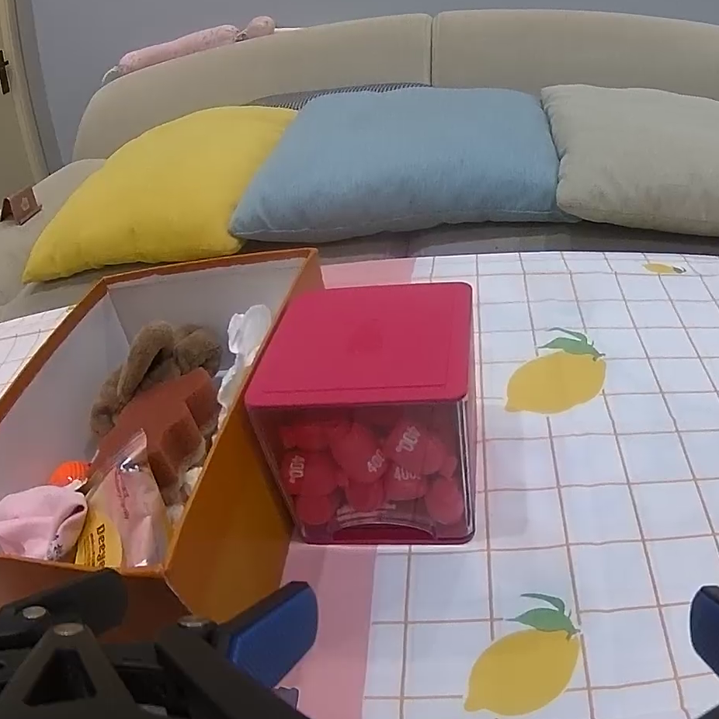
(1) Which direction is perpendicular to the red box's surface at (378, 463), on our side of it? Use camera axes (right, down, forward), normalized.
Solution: (-0.17, 0.53, -0.83)
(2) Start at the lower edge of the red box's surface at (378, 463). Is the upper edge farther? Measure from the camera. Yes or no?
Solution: No.
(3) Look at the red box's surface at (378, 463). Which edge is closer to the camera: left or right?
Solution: Right.
